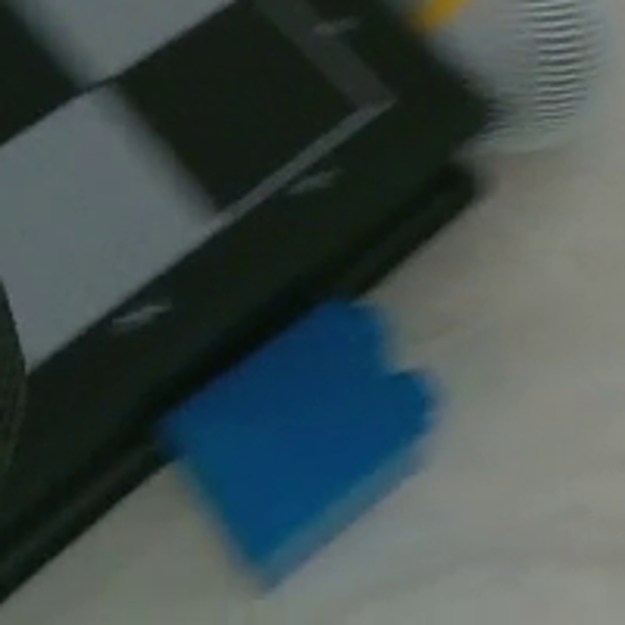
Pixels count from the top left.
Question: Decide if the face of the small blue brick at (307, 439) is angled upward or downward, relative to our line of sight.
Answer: up

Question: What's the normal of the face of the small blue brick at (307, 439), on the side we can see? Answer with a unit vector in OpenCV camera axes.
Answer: [-0.01, -0.32, -0.95]

